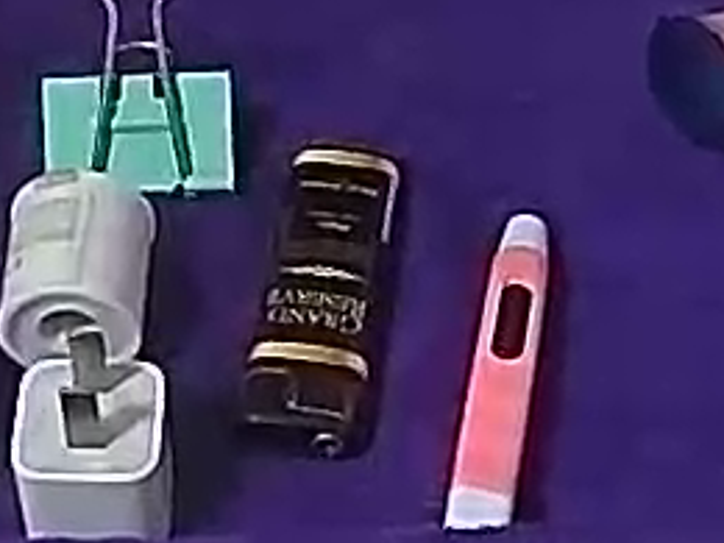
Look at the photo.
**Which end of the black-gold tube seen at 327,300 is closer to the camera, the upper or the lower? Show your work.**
Ends: upper 352,144; lower 301,456
Axis, lower to upper (right, down, forward): (0.11, -0.74, 0.67)
Result: lower

